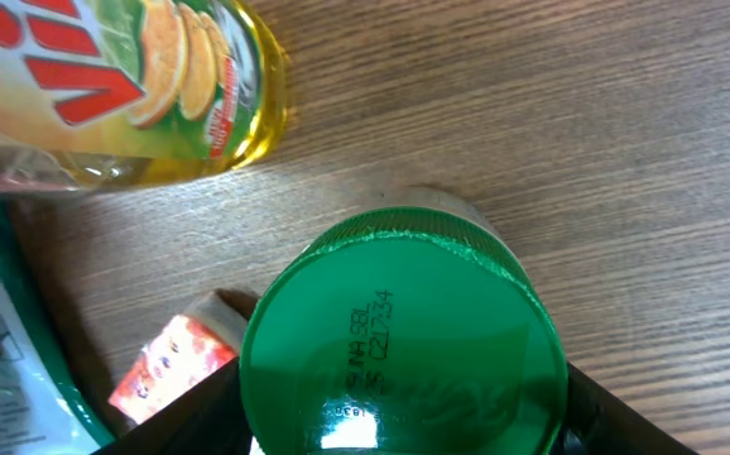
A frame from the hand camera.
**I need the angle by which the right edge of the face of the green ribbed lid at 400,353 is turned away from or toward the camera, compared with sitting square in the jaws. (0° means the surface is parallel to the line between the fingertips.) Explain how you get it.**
Normal (right, down, forward): [-0.12, 0.19, -0.97]
Line between the fingertips: [1.00, 0.01, -0.09]
Result: Toward by 2 degrees.

